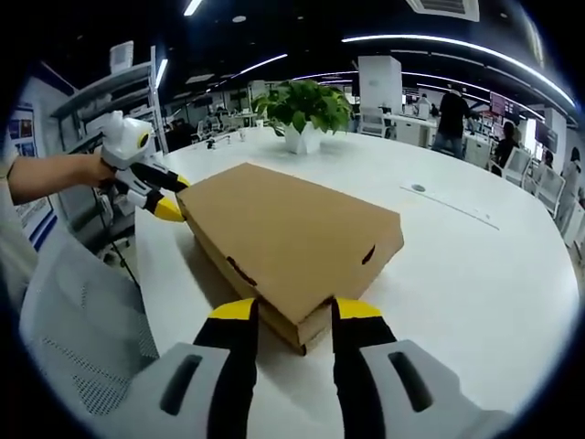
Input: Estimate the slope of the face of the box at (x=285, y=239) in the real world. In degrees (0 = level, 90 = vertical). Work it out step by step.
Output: Normal (right, down, forward): [-0.10, -0.81, -0.58]
Up: [-0.09, -0.82, -0.57]
Result: 1°
